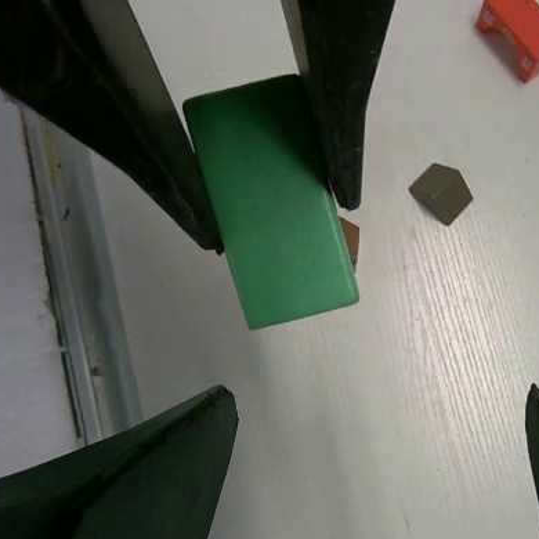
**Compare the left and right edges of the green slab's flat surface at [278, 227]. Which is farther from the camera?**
left

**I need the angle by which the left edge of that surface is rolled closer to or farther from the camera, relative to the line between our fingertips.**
4 degrees closer

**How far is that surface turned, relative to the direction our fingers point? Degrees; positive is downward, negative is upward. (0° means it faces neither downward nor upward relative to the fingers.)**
-39

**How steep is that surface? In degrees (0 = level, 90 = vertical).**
17 degrees

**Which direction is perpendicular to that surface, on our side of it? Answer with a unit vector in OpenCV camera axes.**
(-0.16, 0.08, -0.98)

